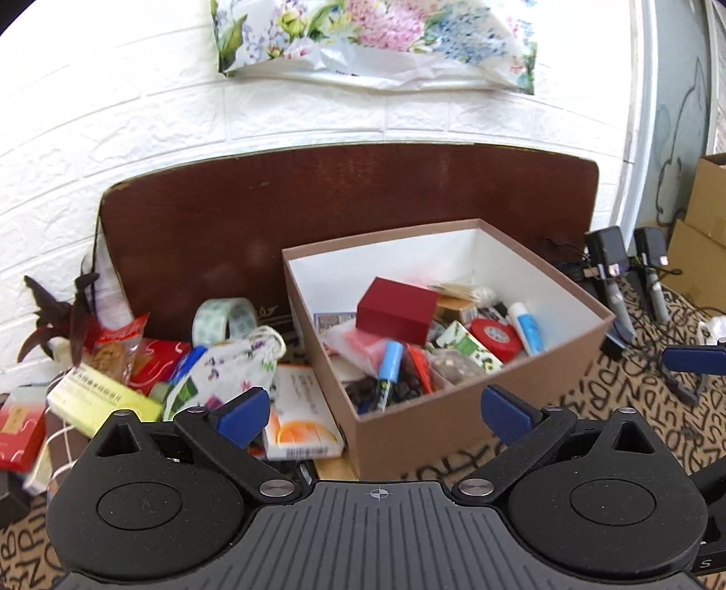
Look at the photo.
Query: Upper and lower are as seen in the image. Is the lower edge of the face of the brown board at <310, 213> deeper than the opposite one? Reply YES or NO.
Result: YES
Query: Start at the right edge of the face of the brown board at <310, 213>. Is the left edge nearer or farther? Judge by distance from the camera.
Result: Nearer.
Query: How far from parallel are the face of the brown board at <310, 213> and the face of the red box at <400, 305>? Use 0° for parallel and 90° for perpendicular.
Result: 81°.
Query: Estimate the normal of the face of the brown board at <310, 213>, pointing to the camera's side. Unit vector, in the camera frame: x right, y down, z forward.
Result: [0.36, 0.46, -0.81]
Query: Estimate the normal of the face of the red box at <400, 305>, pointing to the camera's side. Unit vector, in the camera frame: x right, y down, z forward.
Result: [0.08, -0.80, -0.60]
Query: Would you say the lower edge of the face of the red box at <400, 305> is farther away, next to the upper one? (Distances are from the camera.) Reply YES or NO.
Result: NO
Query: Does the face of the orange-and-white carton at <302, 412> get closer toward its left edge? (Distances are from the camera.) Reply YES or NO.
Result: YES
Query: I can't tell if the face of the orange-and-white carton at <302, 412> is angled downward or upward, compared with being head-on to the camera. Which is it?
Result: Up.
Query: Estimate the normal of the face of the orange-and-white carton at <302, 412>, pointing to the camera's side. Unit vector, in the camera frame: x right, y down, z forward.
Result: [0.32, -0.87, -0.37]
